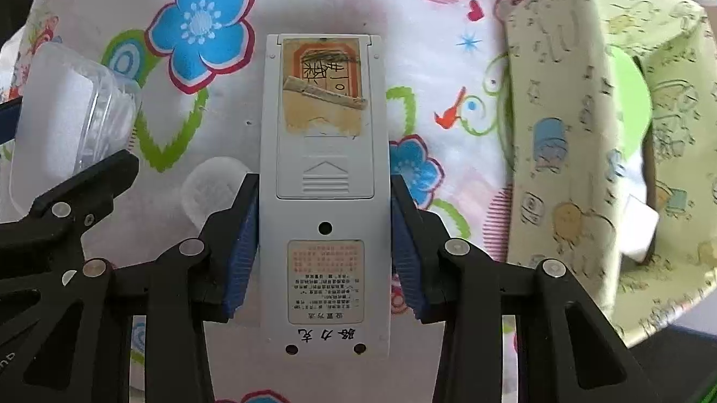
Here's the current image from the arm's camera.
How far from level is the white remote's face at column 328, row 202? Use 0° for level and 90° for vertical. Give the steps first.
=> Normal (right, down, forward): x=0.10, y=-0.01, z=-0.99
Up: x=0.07, y=0.06, z=-1.00
Result: 4°.
